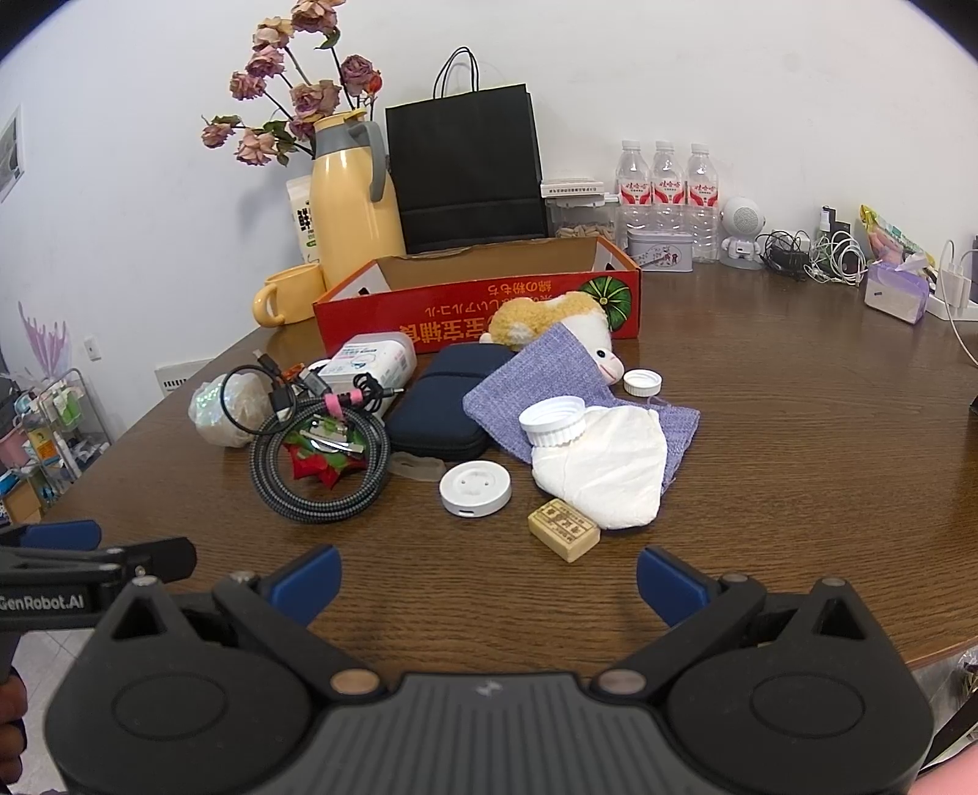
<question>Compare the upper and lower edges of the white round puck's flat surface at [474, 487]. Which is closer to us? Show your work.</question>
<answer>Normal (right, down, forward): [-0.12, -0.85, -0.50]
Result: The lower edge.</answer>
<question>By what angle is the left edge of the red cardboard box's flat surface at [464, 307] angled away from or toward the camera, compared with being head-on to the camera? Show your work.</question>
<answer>Normal (right, down, forward): [-0.05, 0.51, -0.86]
Result: 6° away from the camera.</answer>
